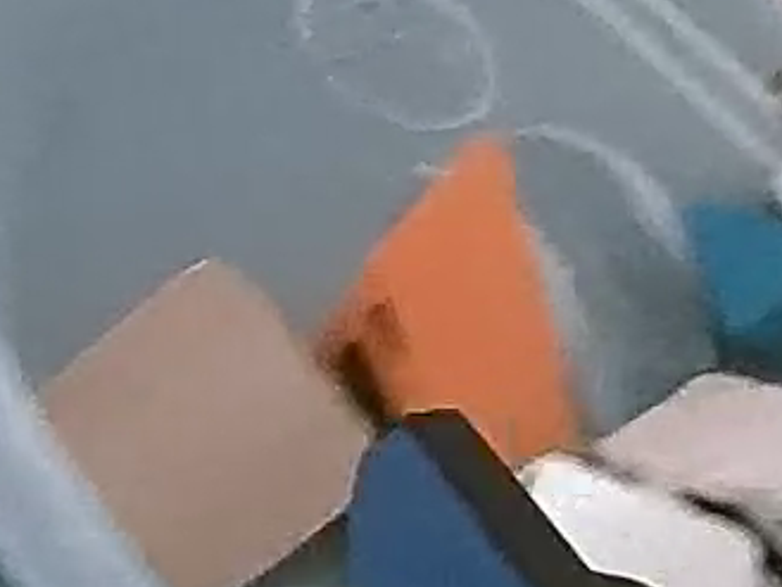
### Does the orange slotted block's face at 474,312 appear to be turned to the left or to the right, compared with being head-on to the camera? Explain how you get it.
Normal (right, down, forward): (0.80, 0.04, -0.60)
Result: right

